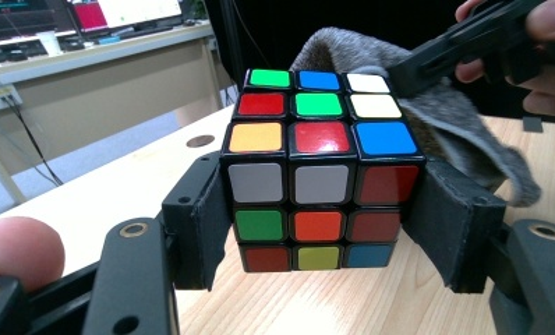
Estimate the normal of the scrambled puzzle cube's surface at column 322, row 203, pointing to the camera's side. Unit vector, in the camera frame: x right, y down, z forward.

(-0.03, 0.54, -0.84)

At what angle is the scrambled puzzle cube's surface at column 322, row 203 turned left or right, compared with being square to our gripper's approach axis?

1 degree left

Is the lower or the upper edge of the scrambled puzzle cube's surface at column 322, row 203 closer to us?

The upper edge

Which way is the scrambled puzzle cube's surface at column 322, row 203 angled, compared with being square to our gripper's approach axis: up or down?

Down

